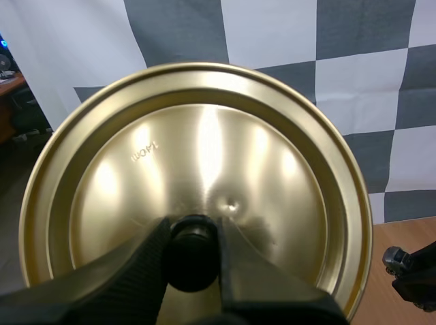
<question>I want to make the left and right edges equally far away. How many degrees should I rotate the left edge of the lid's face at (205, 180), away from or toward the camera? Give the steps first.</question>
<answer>Normal (right, down, forward): (-0.01, -0.03, -1.00)
Result: turn it toward the camera by 3 degrees</answer>
